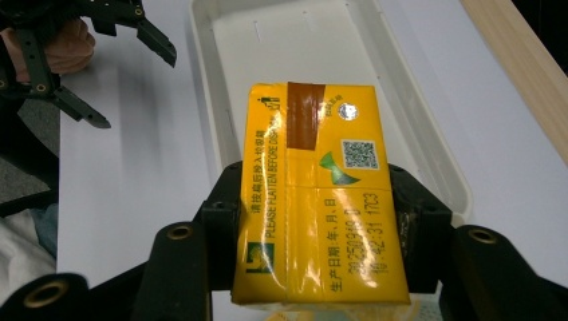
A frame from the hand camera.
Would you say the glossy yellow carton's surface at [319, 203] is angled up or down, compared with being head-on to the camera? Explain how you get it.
Normal (right, down, forward): x=-0.01, y=-0.41, z=-0.91
Result: Up

